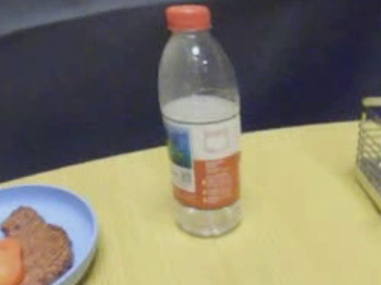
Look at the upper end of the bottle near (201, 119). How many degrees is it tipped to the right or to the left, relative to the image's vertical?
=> To the left by 7°
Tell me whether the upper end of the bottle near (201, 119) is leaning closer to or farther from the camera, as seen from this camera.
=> Closer to the camera
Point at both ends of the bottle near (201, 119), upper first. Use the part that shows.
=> (182, 5) and (211, 236)
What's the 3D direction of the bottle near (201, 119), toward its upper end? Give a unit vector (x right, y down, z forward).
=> (-0.08, -0.94, -0.34)
